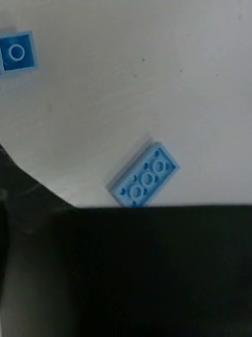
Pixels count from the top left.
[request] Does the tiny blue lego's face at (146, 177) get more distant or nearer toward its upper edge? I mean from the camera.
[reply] Nearer.
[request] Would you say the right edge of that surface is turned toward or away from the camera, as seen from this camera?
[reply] Away.
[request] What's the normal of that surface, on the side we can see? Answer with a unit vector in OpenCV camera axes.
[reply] (0.58, 0.11, -0.81)
